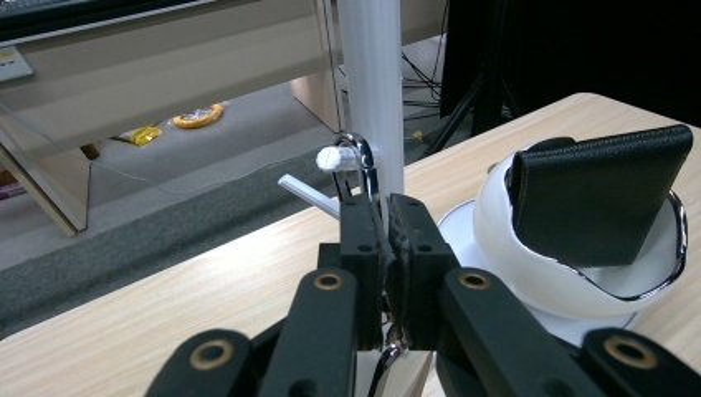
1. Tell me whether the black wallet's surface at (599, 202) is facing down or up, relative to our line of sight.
down
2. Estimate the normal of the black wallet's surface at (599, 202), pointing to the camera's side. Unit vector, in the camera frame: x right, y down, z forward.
x=-0.02, y=0.55, z=-0.83
